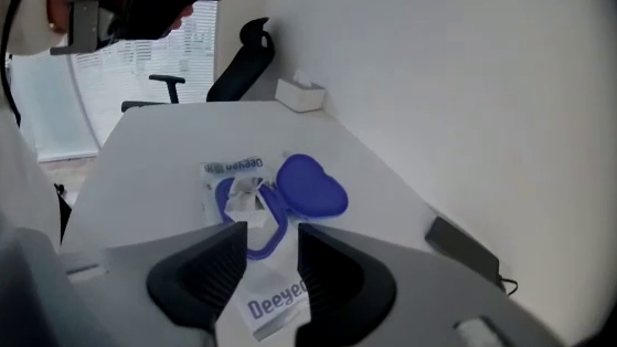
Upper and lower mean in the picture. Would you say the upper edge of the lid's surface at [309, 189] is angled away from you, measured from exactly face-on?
yes
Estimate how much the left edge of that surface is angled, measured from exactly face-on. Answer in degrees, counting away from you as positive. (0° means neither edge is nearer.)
-6
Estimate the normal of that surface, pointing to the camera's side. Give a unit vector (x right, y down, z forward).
(0.07, -0.64, -0.76)
